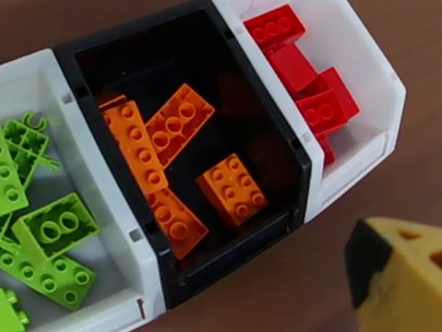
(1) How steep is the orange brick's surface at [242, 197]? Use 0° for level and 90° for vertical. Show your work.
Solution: Normal (right, down, forward): (0.35, -0.25, -0.90)
Up: (0.36, -0.26, -0.90)
Result: 1 deg
